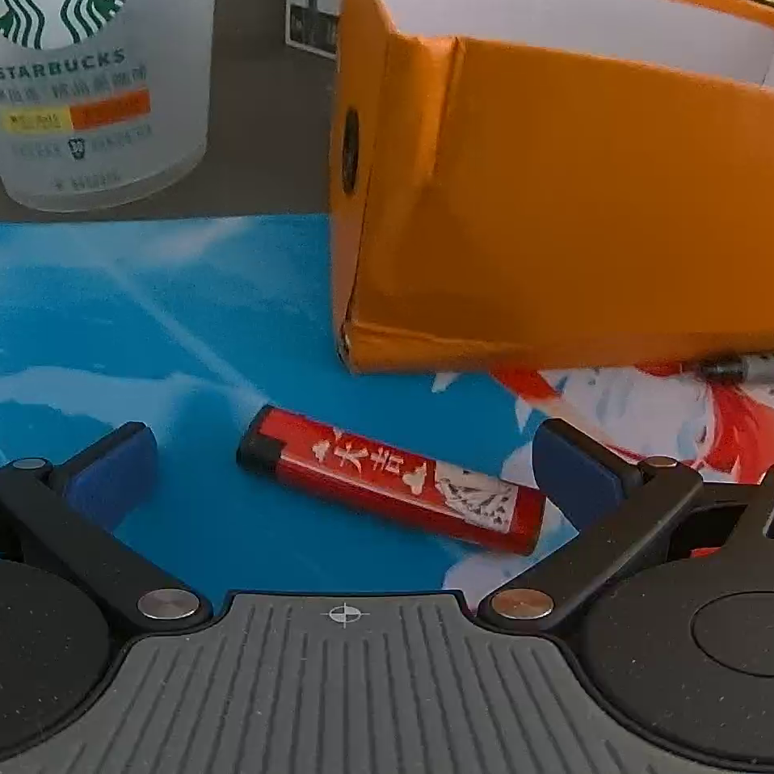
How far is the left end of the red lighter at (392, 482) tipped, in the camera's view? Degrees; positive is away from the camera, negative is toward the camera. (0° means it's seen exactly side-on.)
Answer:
3
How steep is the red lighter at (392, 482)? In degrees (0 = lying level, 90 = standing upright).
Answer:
1°
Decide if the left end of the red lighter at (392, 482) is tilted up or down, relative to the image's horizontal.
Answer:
up
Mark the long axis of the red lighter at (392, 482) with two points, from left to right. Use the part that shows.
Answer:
(245, 428) and (541, 528)
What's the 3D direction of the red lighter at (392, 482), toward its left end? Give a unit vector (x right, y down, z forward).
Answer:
[-0.94, -0.31, 0.11]
